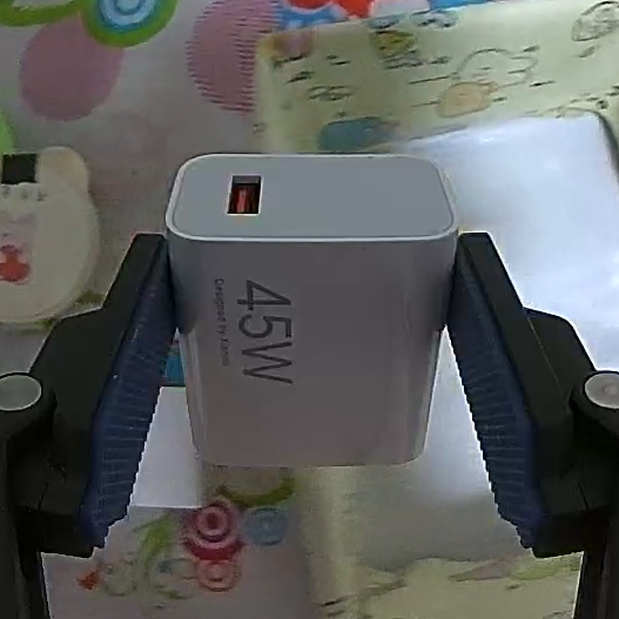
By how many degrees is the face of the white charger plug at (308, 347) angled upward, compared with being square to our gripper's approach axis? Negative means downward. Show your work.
Normal (right, down, forward): (-0.02, 0.60, -0.80)
Fingers: (0.00, -0.55, 0.83)
Result: -3
